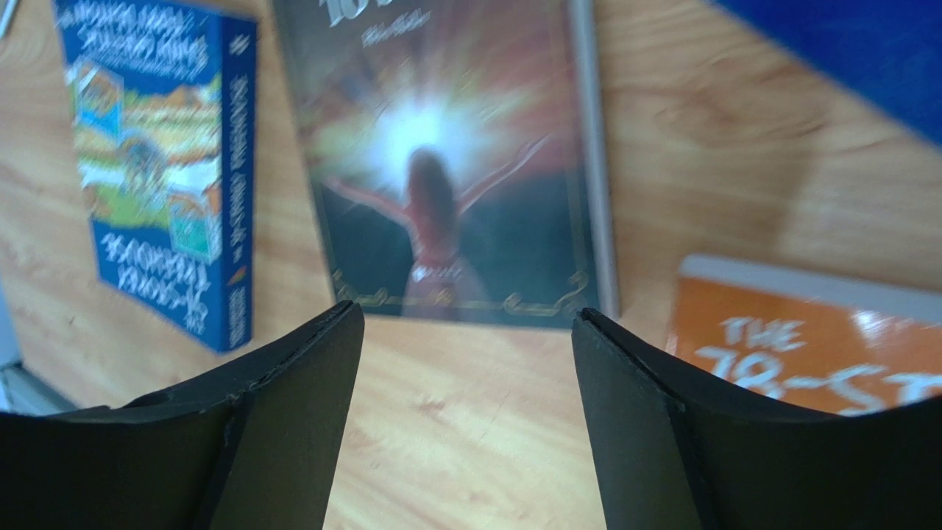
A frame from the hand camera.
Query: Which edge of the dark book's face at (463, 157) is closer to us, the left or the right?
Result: the right edge
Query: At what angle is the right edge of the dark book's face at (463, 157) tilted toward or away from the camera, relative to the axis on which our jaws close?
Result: toward the camera by 32°
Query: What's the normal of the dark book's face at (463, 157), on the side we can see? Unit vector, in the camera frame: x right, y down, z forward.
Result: [-0.52, 0.27, -0.81]
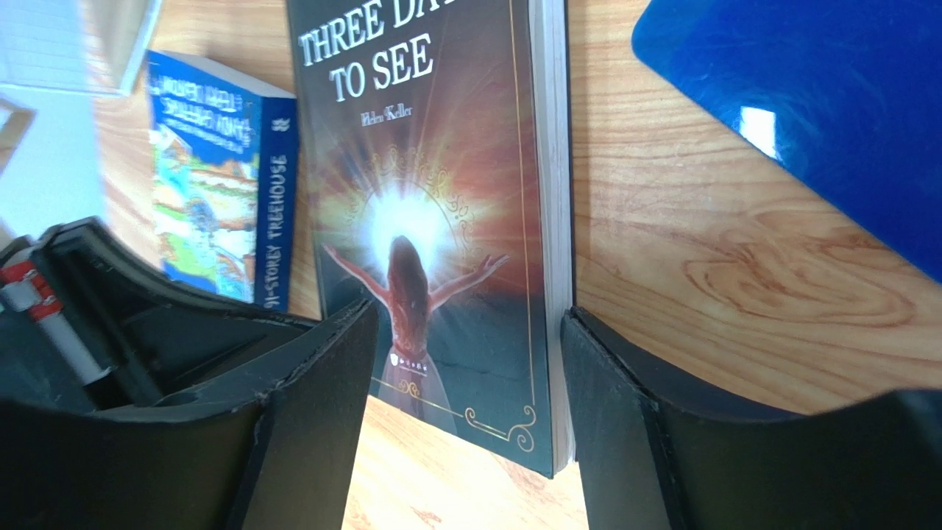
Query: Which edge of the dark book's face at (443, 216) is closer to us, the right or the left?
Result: the right edge
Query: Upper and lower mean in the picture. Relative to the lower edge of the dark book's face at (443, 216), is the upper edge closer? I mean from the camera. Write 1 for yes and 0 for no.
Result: 1
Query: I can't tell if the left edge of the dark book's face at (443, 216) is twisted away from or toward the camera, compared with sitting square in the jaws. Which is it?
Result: away from the camera
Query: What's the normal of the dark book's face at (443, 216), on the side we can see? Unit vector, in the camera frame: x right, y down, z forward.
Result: [-0.67, 0.20, -0.71]
